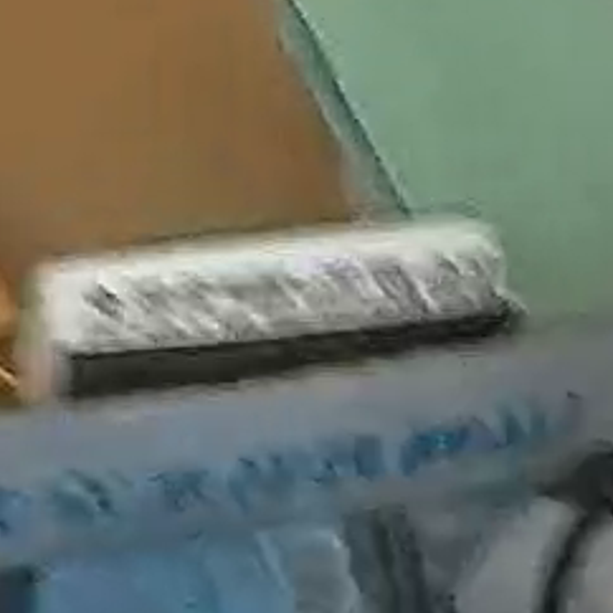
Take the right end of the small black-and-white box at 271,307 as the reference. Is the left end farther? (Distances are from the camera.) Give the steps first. Ends: left 23,341; right 517,264
Axis, right to left (right, down, forward): [-0.95, 0.15, -0.26]
Result: nope
